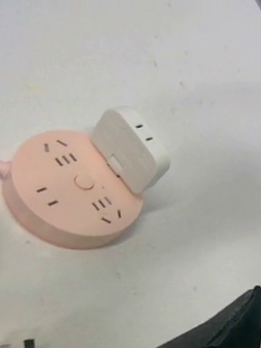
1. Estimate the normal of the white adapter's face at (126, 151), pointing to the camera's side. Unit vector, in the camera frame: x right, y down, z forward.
[-0.74, 0.36, -0.57]
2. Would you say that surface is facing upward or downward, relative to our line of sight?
downward
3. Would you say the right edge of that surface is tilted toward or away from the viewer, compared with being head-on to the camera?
toward the viewer
